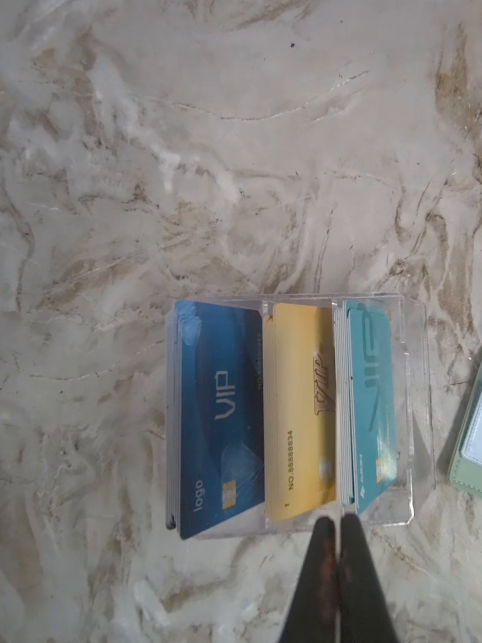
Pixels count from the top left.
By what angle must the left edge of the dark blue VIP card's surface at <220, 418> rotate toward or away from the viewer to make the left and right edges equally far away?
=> turn it away from the viewer by 42 degrees
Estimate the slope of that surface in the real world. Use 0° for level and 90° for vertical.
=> 64 degrees
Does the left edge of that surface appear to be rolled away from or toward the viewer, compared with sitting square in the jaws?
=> toward
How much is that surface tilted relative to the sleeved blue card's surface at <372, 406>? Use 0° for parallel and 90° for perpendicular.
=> 4 degrees
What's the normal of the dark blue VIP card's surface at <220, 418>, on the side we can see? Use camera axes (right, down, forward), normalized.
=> x=0.70, y=-0.08, z=-0.71
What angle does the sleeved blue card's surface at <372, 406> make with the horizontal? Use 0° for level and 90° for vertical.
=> 68 degrees
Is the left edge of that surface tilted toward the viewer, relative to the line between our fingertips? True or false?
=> true
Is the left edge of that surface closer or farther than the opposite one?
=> closer
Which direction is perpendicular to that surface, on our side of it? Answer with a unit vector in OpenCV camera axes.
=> x=0.75, y=-0.09, z=-0.66
